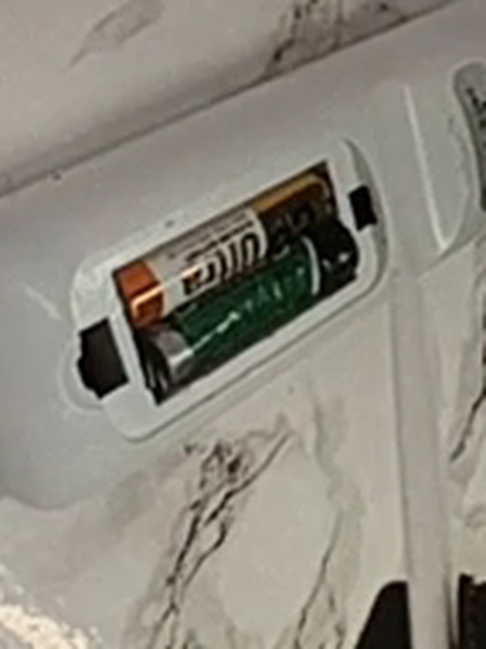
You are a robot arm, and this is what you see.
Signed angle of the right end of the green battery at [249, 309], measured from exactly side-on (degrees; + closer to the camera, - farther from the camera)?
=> -34
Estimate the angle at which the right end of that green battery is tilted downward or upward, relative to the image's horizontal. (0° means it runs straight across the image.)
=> up by 32 deg
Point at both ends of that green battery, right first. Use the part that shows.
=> [356, 240] and [142, 376]
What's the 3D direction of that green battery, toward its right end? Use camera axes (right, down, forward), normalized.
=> x=0.70, y=-0.46, z=0.55
